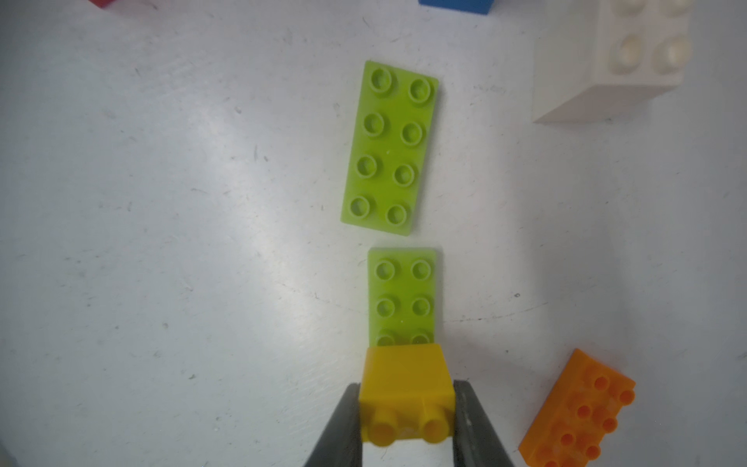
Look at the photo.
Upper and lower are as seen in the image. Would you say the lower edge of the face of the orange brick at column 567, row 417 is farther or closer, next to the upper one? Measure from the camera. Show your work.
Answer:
Normal (right, down, forward): x=-0.04, y=0.07, z=-1.00
Result: Farther.
